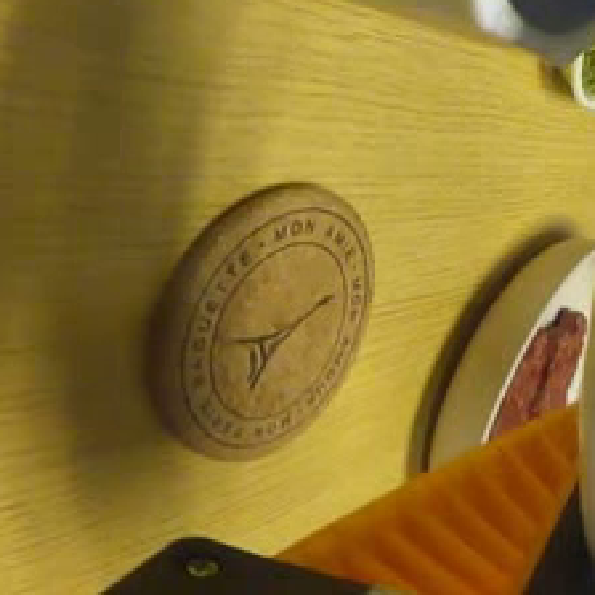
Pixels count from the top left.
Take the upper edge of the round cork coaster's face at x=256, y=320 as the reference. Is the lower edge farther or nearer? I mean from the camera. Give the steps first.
Normal (right, down, forward): [0.77, 0.35, -0.53]
Result: farther
